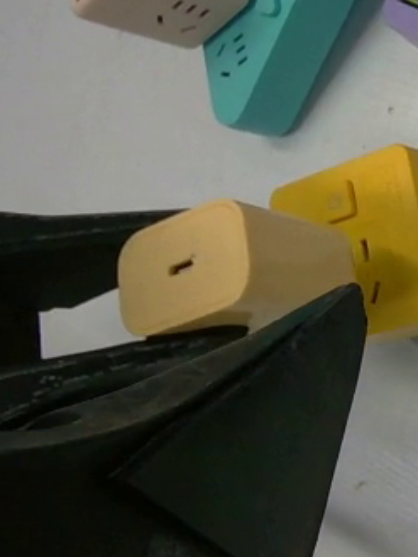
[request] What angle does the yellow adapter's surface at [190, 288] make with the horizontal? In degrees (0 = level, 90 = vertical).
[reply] 1°.
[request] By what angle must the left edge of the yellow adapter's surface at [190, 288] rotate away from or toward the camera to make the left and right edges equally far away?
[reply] Turn it toward the camera by 48°.
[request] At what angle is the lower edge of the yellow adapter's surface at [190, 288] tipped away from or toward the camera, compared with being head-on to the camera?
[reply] Toward by 3°.
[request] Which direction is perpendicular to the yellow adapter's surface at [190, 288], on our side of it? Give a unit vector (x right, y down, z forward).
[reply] [-0.72, -0.05, -0.69]
